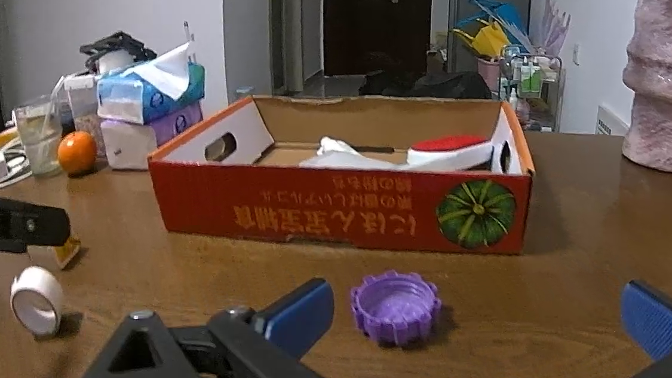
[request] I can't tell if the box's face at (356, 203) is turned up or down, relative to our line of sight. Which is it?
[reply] Down.
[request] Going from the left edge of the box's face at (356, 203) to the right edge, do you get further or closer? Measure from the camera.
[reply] Closer.
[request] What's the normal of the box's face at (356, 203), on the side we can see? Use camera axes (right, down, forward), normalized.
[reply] [-0.25, 0.46, -0.85]
